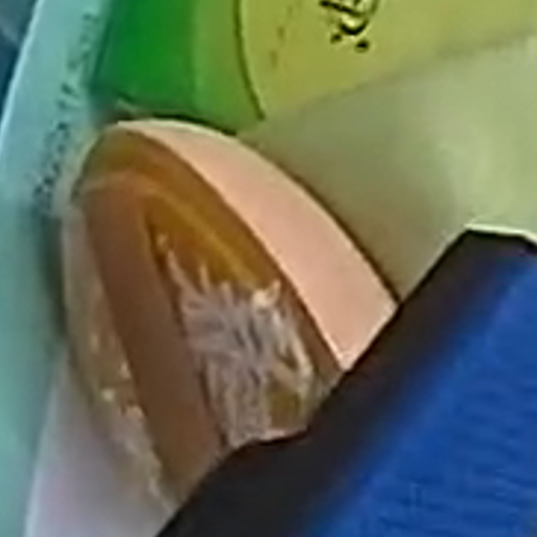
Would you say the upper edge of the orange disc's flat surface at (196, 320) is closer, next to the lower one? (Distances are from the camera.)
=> yes
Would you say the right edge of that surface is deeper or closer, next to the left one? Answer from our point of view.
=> closer
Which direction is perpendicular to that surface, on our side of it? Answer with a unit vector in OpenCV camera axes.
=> [-0.76, 0.26, -0.60]
